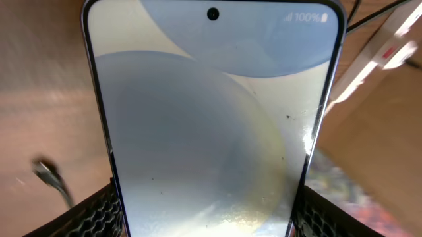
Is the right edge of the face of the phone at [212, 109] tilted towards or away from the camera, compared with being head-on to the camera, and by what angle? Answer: Towards the camera by 1°
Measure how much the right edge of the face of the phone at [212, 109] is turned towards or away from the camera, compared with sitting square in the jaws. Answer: Towards the camera by 1°
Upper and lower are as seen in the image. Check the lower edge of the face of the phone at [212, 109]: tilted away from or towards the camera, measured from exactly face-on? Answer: Away from the camera
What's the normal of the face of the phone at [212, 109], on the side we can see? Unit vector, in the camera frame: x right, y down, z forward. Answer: (-0.02, 0.43, -0.90)
